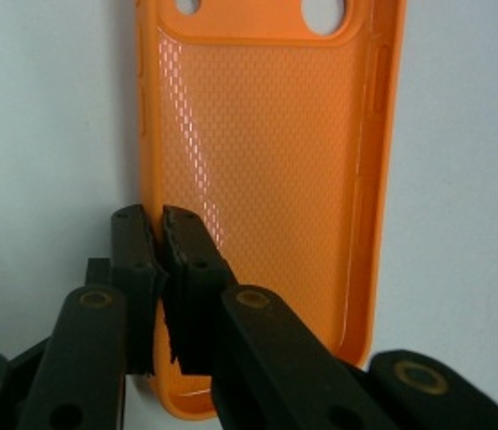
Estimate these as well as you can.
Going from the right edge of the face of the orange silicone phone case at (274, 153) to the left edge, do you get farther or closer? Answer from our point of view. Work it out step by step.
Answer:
Normal (right, down, forward): (0.55, 0.18, -0.82)
Result: closer
